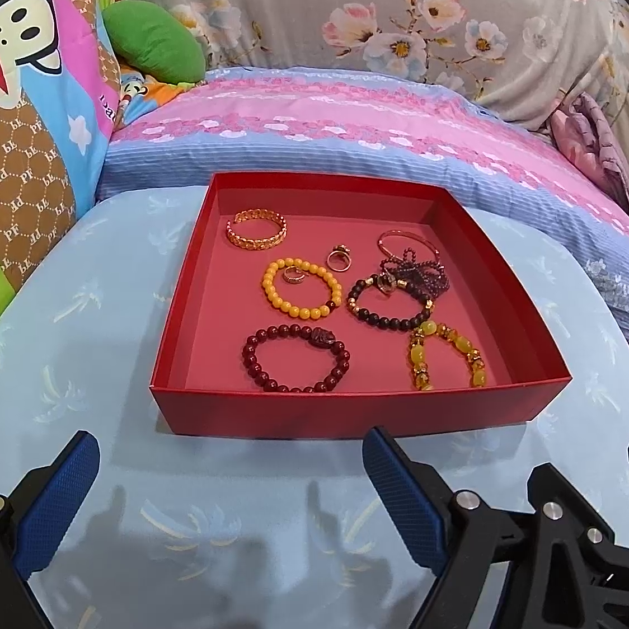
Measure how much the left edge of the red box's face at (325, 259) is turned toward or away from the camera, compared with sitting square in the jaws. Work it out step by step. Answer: Normal (right, down, forward): (0.10, -0.70, -0.71)
Line between the fingertips: (0.97, 0.01, 0.26)
Result: 6 deg away
